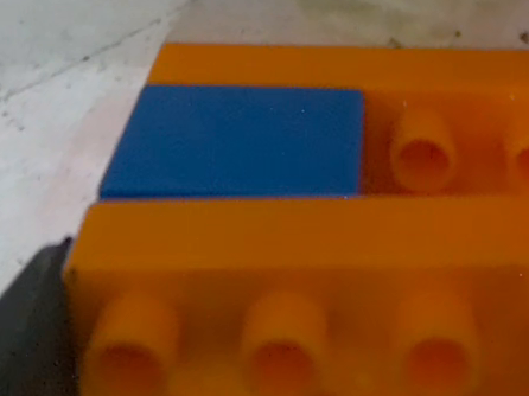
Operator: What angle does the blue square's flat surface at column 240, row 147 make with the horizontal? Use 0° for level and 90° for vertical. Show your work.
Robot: Normal (right, down, forward): x=-0.06, y=-0.72, z=-0.69
Up: x=-0.13, y=0.67, z=-0.73
Result: 88°
